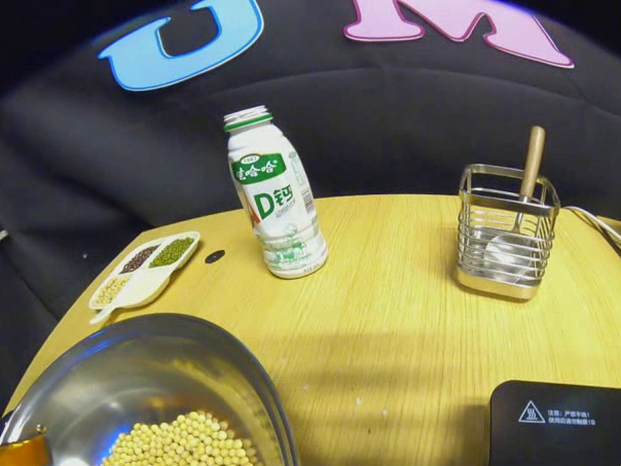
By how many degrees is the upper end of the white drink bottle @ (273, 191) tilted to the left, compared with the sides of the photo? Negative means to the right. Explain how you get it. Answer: Ends: upper (242, 109); lower (304, 276)
Result: 20
